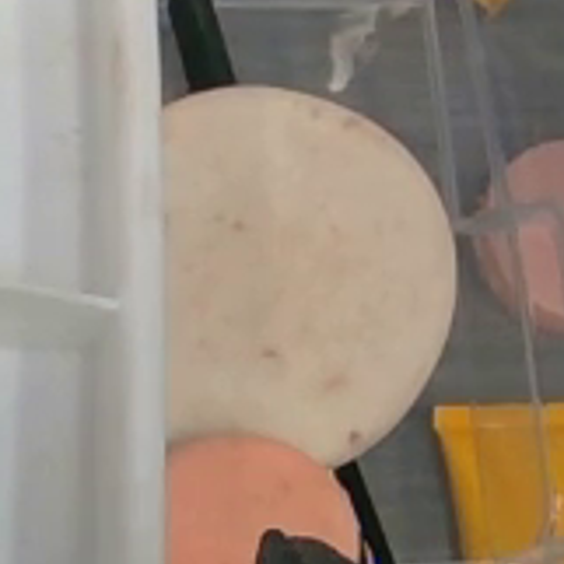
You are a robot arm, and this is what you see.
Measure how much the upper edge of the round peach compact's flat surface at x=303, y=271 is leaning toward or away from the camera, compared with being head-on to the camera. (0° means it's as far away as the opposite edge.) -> 14° away from the camera
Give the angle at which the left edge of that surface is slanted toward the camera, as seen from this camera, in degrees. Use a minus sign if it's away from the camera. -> 5
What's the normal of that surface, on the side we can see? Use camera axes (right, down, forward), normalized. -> x=0.07, y=-0.23, z=-0.97
